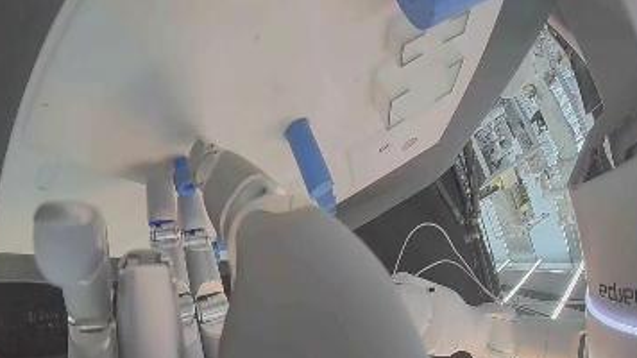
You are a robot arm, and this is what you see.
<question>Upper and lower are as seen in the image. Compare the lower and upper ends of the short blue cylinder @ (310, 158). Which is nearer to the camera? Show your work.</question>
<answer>Ends: upper (295, 121); lower (324, 195)
Axis, lower to upper (right, down, forward): [-0.39, -0.83, 0.40]
Result: The lower end.</answer>
